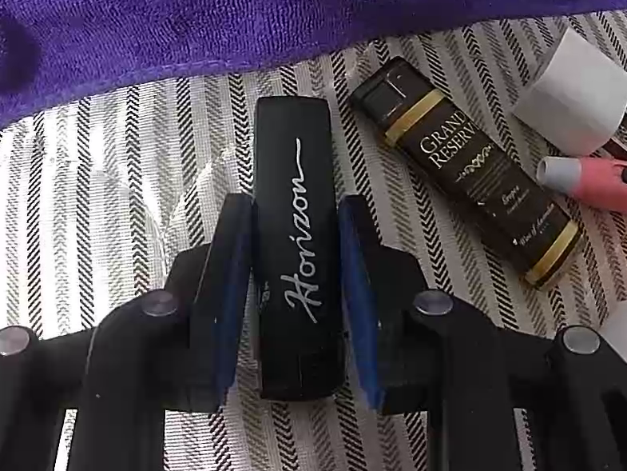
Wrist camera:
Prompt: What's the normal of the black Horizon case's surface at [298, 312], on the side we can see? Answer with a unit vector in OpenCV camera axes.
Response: [0.08, -0.16, -0.98]

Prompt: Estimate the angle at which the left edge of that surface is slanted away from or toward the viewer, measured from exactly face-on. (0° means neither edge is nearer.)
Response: 3 degrees toward the viewer.

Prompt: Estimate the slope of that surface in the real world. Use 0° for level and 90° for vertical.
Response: 2 degrees.

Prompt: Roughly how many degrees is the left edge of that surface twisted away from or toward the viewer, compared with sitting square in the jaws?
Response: 1 degree toward the viewer.

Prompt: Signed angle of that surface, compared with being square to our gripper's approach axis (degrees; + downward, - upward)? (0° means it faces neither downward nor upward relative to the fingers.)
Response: -42

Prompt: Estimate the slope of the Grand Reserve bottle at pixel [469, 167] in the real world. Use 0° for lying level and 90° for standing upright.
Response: 1 degree.

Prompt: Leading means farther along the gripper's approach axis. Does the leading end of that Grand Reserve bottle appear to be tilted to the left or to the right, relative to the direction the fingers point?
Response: To the left.

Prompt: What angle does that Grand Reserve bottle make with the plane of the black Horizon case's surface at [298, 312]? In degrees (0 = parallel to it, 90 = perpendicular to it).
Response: 3 degrees.

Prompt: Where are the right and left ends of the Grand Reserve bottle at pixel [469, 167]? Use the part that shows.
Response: [565, 264] and [370, 73]

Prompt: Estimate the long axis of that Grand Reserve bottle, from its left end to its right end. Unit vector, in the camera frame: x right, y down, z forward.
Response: [0.67, 0.74, -0.12]

